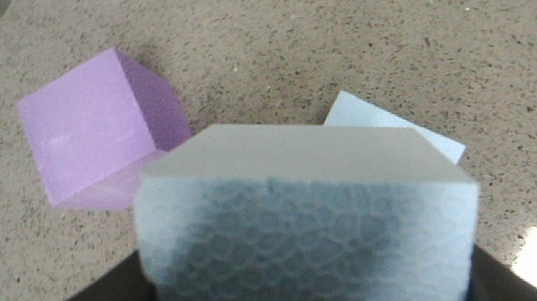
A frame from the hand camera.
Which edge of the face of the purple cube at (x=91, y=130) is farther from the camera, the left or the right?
Left
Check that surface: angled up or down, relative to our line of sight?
Up
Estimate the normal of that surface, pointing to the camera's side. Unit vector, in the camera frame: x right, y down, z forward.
[-0.24, -0.16, -0.96]
